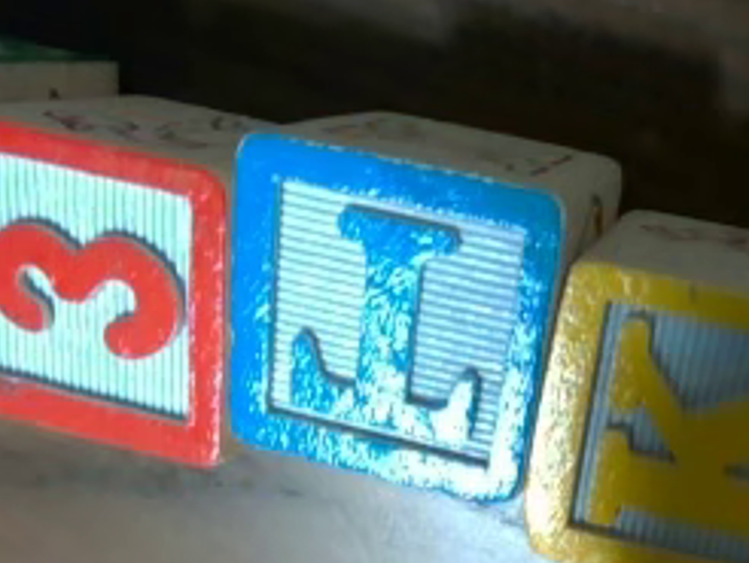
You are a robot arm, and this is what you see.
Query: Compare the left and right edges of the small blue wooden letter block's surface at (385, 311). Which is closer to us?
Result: right
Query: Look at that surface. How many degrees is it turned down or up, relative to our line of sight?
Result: 13° down
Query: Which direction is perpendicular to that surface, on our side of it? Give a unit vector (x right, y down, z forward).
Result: x=-0.38, y=0.19, z=-0.90
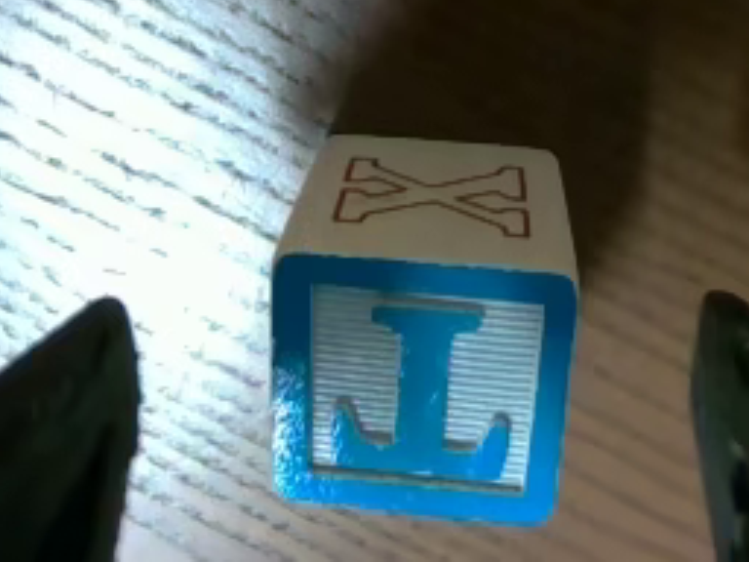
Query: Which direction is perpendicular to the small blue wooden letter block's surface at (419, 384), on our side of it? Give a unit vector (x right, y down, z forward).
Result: x=-0.09, y=0.52, z=-0.85
